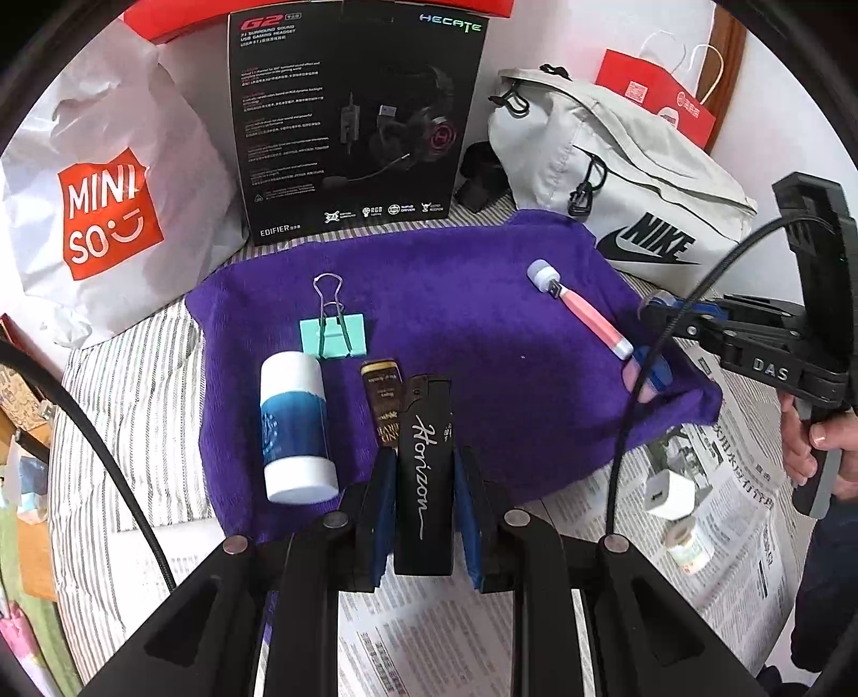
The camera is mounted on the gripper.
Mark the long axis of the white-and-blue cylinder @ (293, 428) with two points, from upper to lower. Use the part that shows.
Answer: (288, 351) and (302, 505)
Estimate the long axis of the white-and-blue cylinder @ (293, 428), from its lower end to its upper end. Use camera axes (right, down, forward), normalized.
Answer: x=-0.27, y=-0.78, z=0.57
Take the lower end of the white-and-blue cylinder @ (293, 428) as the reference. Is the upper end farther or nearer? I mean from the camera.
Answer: Farther.
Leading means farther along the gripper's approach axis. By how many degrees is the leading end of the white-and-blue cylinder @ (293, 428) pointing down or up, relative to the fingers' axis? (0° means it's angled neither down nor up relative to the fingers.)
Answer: Up by 42 degrees.
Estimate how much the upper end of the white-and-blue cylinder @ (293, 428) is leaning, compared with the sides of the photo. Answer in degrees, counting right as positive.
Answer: -5
